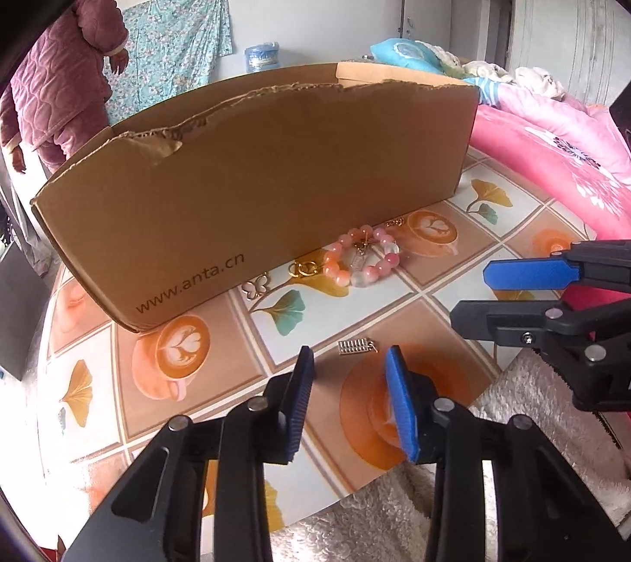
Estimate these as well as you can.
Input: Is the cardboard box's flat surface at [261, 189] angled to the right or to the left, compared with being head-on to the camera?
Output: right
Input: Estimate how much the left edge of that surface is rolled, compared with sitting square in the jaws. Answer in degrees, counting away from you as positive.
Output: -33
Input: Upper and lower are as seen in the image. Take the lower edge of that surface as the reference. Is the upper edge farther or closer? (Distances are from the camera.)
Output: closer
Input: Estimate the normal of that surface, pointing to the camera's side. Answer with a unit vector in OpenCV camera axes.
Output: x=0.48, y=0.66, z=-0.57
